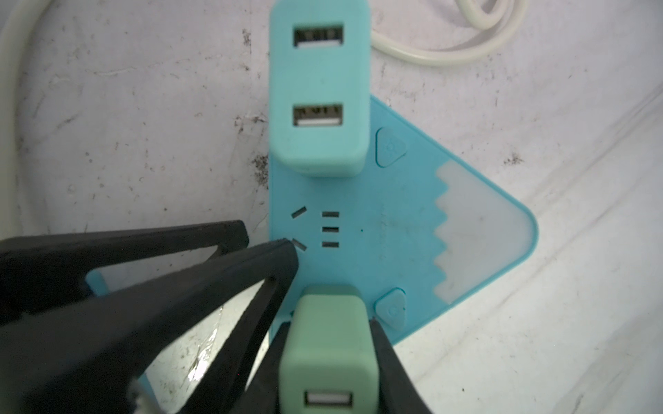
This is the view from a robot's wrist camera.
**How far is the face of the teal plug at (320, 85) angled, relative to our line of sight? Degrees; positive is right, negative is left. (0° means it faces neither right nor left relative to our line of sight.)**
-5

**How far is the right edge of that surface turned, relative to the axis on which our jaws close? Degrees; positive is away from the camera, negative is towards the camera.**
-4

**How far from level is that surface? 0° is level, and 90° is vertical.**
9°

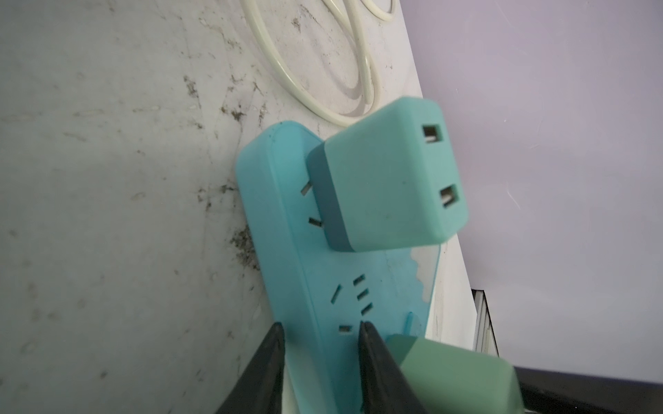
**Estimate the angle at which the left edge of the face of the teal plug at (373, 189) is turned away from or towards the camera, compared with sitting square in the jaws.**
41° away from the camera

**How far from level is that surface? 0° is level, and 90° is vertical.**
88°

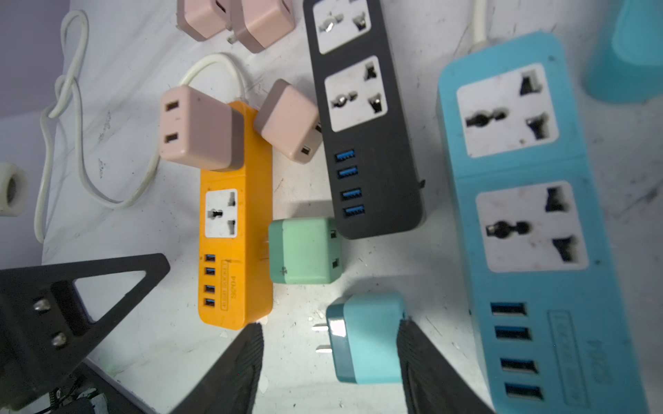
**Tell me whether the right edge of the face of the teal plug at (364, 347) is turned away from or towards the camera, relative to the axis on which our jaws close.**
towards the camera

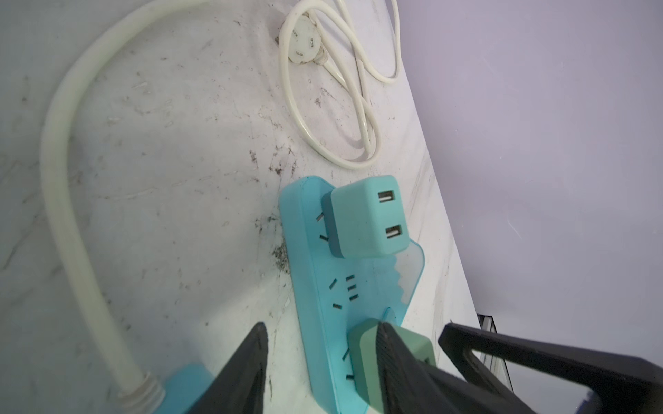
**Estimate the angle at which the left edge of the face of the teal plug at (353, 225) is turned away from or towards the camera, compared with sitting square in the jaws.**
50° away from the camera

